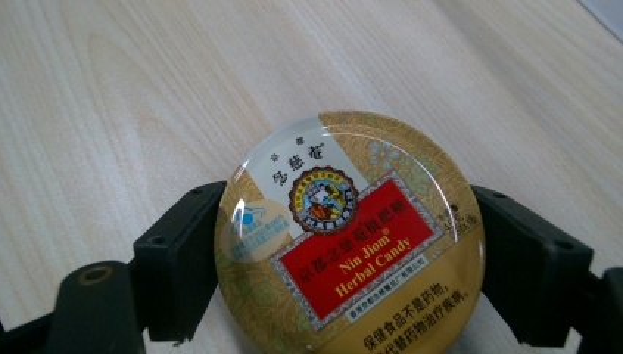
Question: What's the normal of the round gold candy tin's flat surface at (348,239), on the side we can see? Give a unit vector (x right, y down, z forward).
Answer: x=0.00, y=-0.23, z=-0.97

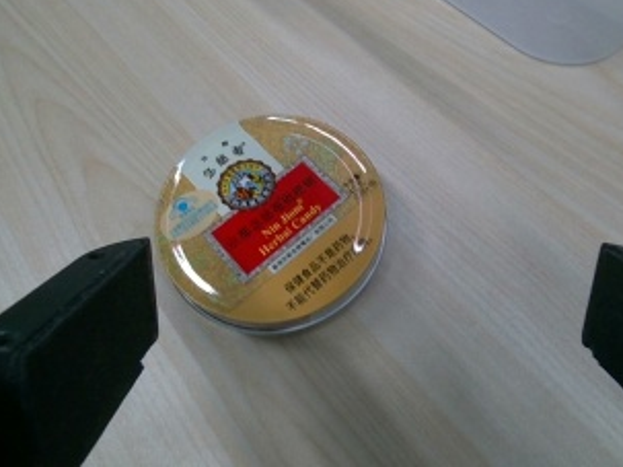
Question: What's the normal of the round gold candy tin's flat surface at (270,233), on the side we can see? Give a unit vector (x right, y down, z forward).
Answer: x=-0.06, y=-0.40, z=-0.91

